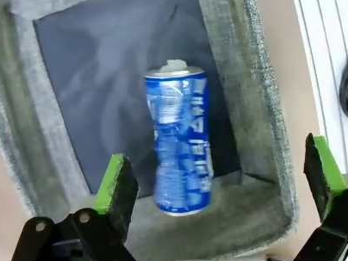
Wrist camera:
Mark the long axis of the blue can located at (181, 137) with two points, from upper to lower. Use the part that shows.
(177, 60) and (186, 214)
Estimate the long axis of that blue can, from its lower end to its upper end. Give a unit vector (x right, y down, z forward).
[-0.06, -0.96, -0.26]
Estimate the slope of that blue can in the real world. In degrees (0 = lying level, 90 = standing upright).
2°
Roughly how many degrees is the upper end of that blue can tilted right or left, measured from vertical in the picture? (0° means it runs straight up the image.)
4° left
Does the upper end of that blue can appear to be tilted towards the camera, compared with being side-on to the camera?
Yep
